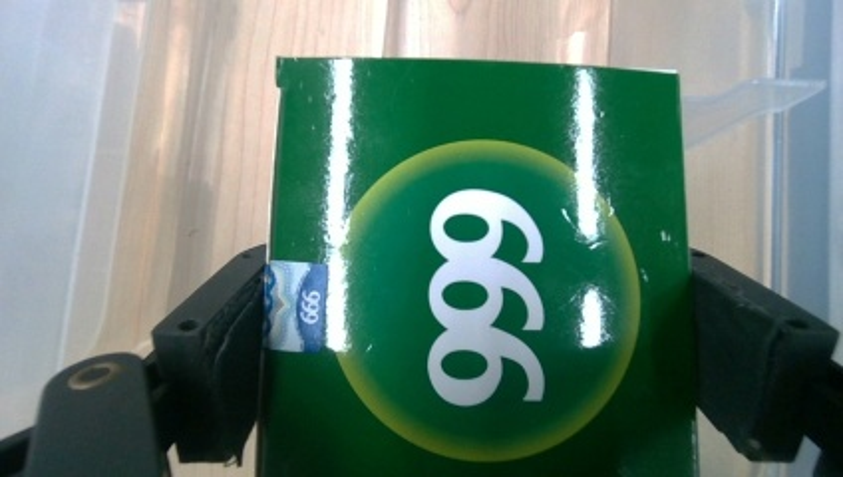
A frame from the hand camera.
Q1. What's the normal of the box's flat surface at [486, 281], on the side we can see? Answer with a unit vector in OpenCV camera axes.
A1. [0.00, -0.09, -1.00]

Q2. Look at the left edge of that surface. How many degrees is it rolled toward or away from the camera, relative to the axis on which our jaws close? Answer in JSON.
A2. {"direction": "none", "degrees": 0}

